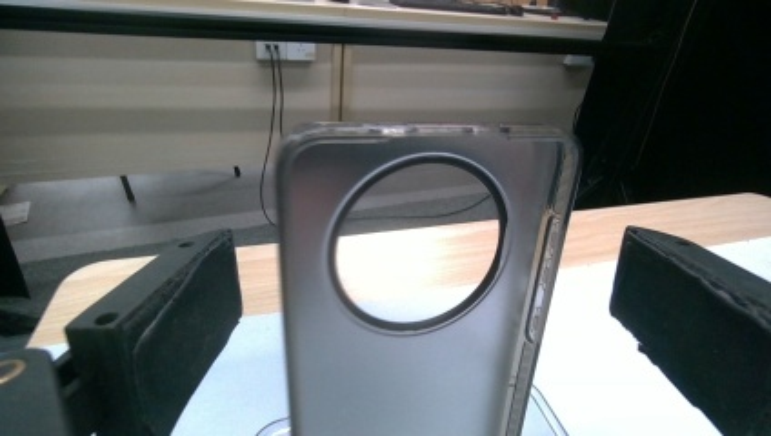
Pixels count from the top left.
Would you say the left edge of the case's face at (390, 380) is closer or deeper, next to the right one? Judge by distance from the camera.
closer

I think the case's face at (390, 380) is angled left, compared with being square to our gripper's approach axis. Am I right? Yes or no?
no

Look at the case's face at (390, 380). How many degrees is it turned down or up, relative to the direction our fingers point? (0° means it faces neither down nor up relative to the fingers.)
down by 9 degrees

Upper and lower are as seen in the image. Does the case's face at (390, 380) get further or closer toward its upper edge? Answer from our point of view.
closer

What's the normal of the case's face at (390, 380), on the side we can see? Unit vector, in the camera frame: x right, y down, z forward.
(0.28, 0.42, -0.86)

